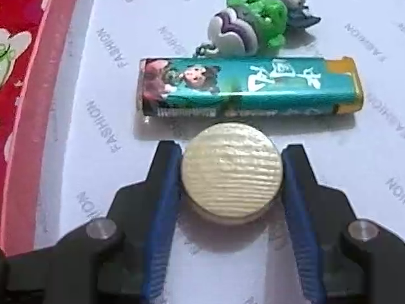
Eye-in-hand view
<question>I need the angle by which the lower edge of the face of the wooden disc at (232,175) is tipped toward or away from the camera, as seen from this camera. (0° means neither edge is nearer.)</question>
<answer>Toward by 12°.</answer>
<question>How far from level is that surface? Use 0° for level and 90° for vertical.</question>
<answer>6°.</answer>
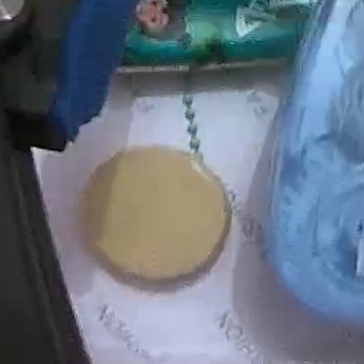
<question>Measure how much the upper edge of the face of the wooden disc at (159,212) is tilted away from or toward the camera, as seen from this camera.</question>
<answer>Toward by 9°.</answer>
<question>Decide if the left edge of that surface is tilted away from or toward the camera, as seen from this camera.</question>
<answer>Away.</answer>
